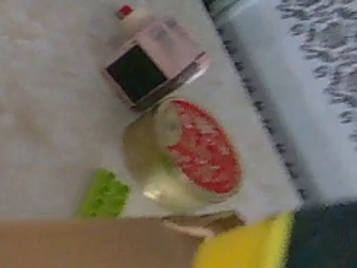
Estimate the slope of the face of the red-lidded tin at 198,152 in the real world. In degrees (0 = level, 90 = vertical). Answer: 2 degrees
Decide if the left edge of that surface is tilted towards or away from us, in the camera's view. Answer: Towards us
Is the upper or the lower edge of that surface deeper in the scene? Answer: The upper edge
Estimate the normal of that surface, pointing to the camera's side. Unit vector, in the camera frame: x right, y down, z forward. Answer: x=0.71, y=-0.47, z=-0.52
